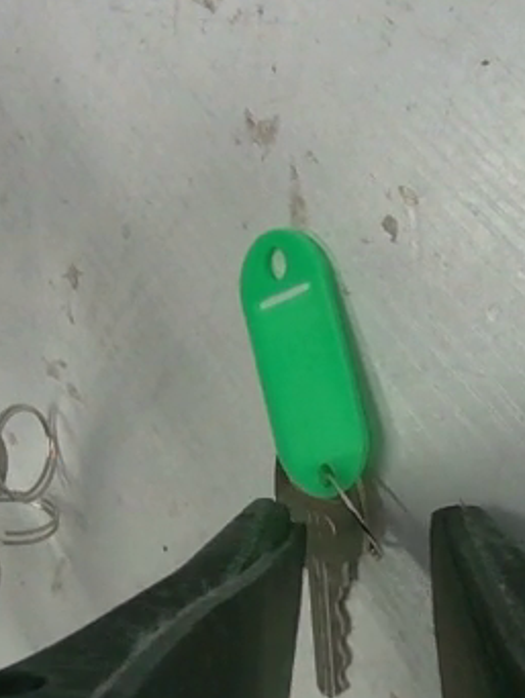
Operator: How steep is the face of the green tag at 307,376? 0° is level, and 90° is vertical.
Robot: 9°
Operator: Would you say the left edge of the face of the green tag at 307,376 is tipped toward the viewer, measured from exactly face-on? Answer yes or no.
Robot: no
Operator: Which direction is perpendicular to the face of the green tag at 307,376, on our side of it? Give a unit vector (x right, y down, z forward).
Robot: (-0.60, 0.10, -0.80)
